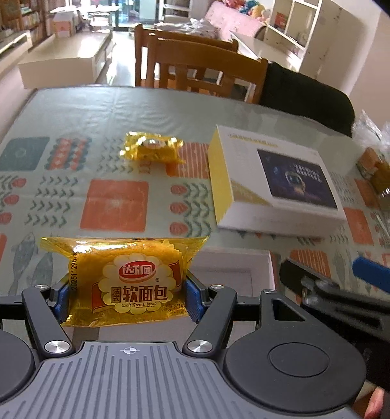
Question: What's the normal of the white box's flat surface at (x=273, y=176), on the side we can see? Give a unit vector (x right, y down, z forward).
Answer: (0.24, -0.55, -0.80)

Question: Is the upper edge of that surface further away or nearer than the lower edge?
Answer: Further away

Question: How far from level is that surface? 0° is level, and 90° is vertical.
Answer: 1°

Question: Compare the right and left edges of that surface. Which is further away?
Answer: Right

